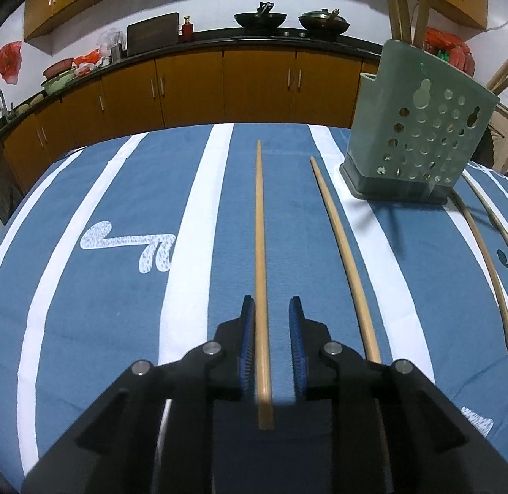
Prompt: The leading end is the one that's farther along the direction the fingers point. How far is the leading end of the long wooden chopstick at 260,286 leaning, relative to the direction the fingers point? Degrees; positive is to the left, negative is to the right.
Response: 3

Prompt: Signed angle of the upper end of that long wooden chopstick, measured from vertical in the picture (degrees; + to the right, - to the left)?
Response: -1

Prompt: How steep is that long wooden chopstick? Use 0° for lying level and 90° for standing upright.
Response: 1 degree

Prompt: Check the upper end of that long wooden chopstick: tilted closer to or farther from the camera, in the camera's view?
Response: Farther

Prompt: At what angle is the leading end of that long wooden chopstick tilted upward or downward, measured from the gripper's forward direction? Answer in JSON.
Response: {"direction": "up", "degrees": 35}

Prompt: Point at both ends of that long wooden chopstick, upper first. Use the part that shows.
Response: 258,140 and 265,429

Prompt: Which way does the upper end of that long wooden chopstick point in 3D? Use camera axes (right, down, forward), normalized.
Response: (0.00, -0.77, 0.64)

